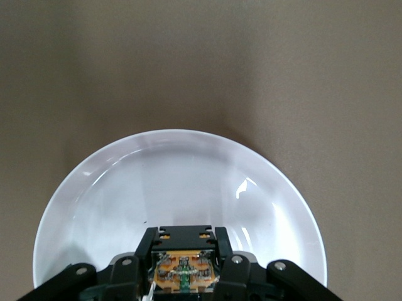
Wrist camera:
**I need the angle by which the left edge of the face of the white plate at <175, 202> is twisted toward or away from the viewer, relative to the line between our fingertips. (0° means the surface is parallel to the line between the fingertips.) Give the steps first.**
Normal (right, down, forward): x=-0.06, y=0.09, z=-0.99
Line between the fingertips: x=1.00, y=-0.01, z=0.00
Result: Away from the viewer by 4°.

